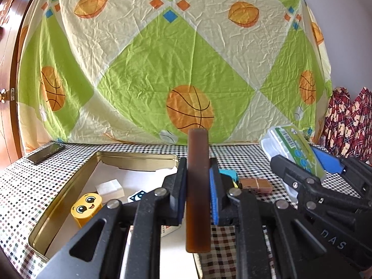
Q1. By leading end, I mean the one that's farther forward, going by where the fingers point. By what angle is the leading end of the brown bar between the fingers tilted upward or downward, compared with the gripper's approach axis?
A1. up by 45 degrees

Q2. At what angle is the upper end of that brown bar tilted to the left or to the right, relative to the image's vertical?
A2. 0 degrees

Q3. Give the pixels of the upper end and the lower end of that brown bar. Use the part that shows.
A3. <198, 128> and <198, 252>

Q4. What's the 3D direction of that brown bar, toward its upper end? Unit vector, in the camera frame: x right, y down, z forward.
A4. (0.04, -0.92, 0.40)

